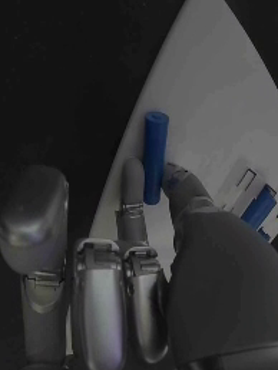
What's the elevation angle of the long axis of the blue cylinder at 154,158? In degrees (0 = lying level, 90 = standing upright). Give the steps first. Ends: upper 157,112; lower 151,204
Axis, lower to upper (right, down, forward): (0.02, -0.77, -0.63)
Up: (0.34, 0.57, -0.75)
Result: 2 deg
